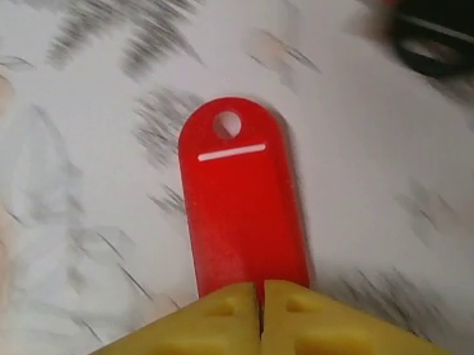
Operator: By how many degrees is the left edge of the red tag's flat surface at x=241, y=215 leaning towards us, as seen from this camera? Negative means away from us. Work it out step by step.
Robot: Normal (right, down, forward): [-0.06, -0.15, -0.99]
Result: -3
